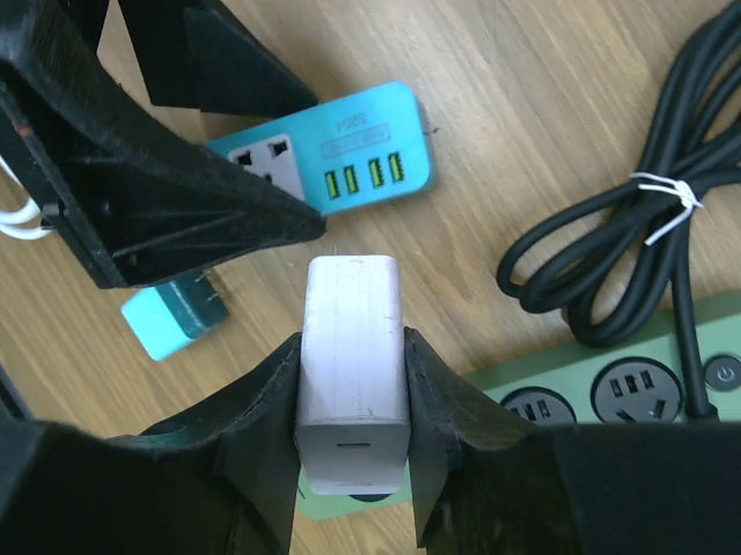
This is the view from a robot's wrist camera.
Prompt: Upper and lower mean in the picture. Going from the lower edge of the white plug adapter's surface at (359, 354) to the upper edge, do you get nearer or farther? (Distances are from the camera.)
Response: farther

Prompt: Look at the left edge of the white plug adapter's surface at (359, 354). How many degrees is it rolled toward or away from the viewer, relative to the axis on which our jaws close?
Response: toward the viewer by 1°

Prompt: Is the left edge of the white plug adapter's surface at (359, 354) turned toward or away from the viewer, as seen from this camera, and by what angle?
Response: away from the viewer by 1°

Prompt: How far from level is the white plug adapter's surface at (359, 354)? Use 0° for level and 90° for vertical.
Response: 52°

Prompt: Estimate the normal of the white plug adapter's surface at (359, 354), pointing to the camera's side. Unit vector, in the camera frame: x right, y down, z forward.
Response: x=0.00, y=-0.65, z=-0.76

